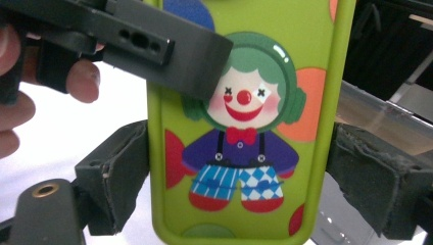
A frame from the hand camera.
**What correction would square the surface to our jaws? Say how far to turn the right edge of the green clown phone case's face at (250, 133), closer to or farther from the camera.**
turn it 2 degrees farther from the camera

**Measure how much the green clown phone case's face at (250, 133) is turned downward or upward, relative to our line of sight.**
13 degrees down

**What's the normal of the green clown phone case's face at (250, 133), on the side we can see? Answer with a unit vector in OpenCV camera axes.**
x=-0.02, y=0.18, z=-0.98

